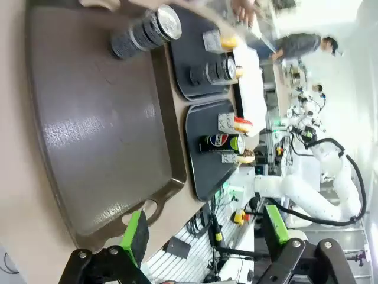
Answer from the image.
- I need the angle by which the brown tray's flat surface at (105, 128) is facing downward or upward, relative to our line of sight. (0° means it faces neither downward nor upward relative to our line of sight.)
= upward by 5 degrees
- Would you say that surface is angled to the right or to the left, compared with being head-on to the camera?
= to the right
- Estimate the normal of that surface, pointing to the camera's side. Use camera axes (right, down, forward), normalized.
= [0.84, -0.03, -0.55]
